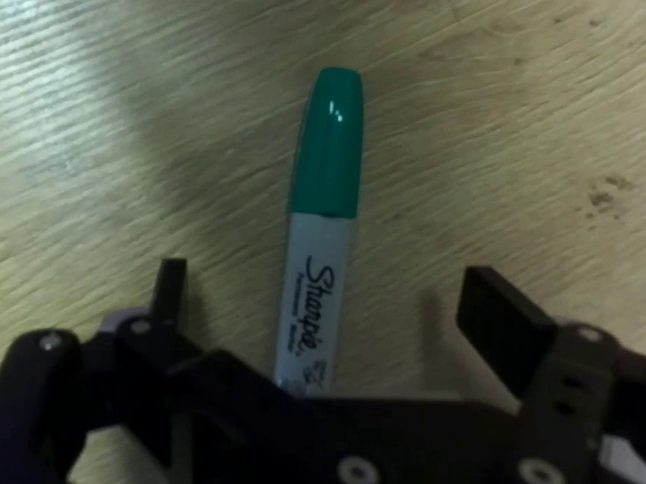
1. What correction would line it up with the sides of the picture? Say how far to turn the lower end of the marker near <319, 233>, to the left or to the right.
turn it 8 degrees right
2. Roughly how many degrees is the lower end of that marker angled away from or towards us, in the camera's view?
3 degrees away
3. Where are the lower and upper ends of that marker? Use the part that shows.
<297, 395> and <342, 68>
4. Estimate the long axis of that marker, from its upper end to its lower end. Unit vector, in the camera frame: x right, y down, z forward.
[-0.14, 0.99, 0.06]
